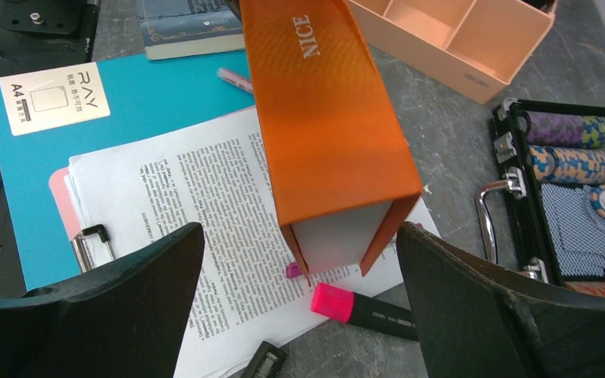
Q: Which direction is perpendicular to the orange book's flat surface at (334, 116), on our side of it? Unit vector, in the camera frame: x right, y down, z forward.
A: (-0.03, -0.40, -0.91)
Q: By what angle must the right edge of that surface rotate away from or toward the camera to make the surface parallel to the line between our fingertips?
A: Turn it 2 deg away from the camera.
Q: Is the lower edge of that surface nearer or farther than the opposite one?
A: Nearer.
